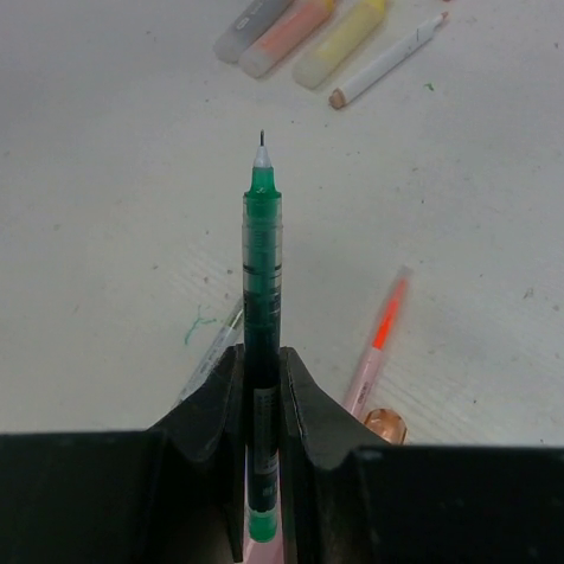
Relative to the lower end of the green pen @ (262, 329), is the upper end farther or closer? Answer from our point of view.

closer

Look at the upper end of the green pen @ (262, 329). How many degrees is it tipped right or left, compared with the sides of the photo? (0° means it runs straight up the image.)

0°

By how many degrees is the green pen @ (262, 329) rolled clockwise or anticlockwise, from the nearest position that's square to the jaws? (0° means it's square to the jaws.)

0°

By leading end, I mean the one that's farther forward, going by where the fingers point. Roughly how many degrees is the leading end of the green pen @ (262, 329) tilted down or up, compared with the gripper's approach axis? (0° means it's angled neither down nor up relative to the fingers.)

up by 60°

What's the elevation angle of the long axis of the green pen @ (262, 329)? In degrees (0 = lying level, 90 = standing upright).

42°

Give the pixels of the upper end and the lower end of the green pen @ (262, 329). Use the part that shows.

(261, 130) and (263, 542)

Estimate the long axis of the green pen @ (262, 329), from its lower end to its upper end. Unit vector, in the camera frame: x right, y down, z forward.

[0.01, -0.94, -0.33]

